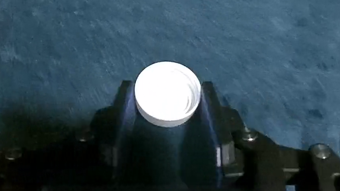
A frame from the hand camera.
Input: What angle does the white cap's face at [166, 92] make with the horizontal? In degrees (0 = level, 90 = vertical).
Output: 8 degrees.
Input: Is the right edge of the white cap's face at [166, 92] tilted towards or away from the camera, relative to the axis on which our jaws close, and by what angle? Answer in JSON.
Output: {"direction": "away", "degrees": 7}
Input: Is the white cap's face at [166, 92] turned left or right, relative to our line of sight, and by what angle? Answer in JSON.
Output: {"direction": "right", "degrees": 7}
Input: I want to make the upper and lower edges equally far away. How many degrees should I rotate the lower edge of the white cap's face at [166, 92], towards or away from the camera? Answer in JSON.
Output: {"turn": "away", "degrees": 17}
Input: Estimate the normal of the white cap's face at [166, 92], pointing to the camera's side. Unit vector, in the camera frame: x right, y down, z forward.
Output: x=0.13, y=-0.28, z=-0.95
